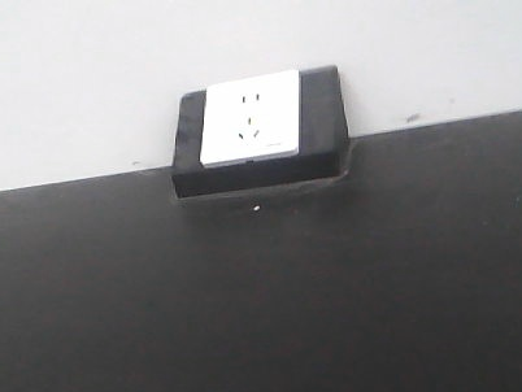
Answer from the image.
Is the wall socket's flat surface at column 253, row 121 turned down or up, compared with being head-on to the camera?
Up
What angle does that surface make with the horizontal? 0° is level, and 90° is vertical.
30°
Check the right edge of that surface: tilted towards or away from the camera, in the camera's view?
Towards
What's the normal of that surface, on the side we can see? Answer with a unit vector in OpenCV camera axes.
x=-0.27, y=-0.55, z=-0.79
